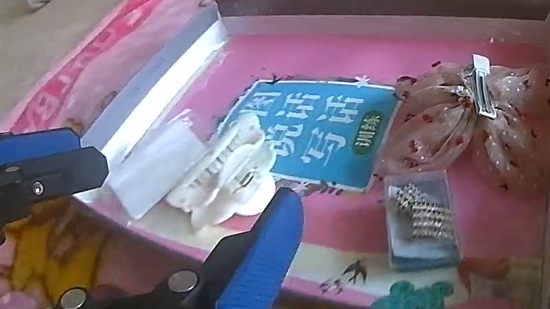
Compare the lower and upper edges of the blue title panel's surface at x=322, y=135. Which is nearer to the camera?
lower

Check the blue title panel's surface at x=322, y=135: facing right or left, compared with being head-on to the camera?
left

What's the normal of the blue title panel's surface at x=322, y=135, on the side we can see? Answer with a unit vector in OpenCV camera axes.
(-0.38, -0.61, -0.70)

